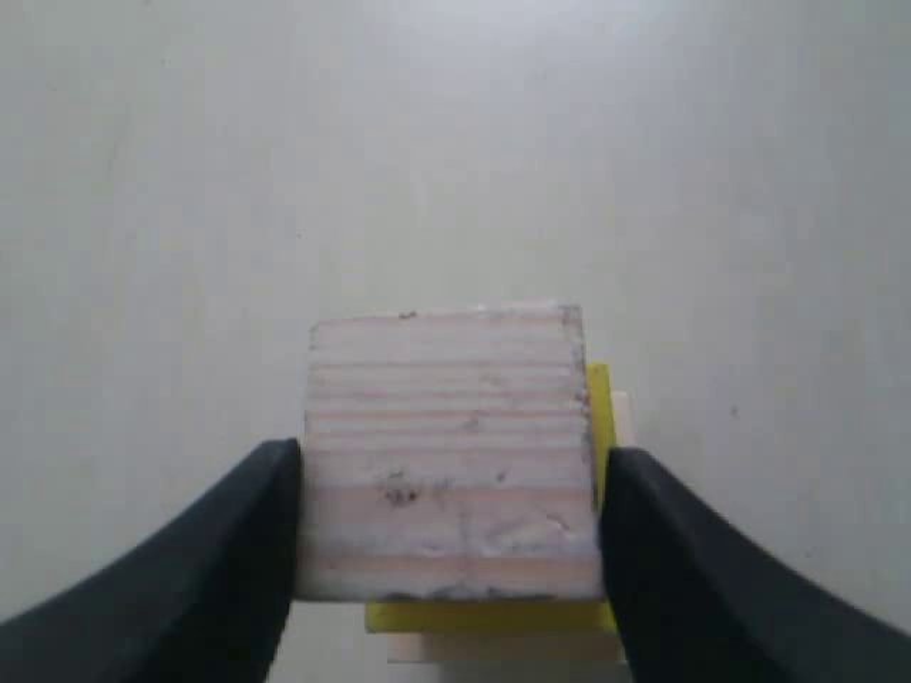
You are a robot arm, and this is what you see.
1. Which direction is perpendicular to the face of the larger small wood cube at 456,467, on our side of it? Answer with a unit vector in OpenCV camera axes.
(-0.16, -0.32, -0.93)
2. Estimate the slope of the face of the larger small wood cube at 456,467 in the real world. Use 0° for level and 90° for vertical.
1°.
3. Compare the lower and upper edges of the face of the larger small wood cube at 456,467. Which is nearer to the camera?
Lower.
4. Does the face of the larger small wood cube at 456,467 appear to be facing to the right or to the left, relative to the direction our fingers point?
Left.
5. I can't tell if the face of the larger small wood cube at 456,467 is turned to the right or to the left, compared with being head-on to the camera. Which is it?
Left.
